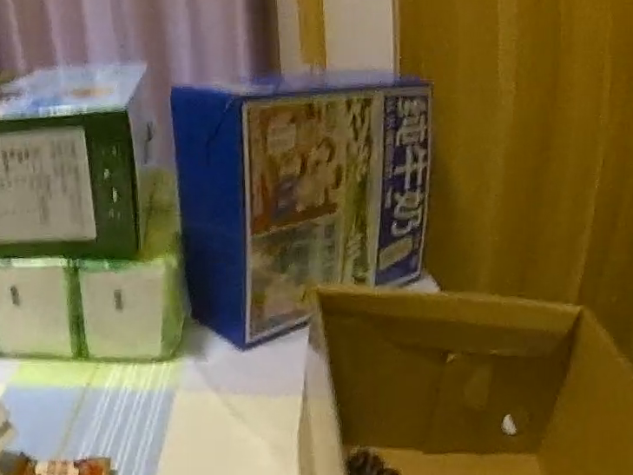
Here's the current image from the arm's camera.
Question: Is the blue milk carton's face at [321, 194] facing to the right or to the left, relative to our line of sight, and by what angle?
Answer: Right by 48°

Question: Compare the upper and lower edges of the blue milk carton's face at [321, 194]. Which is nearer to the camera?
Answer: Upper

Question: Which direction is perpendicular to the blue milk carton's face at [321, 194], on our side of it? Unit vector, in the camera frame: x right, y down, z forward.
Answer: [0.71, 0.29, -0.64]

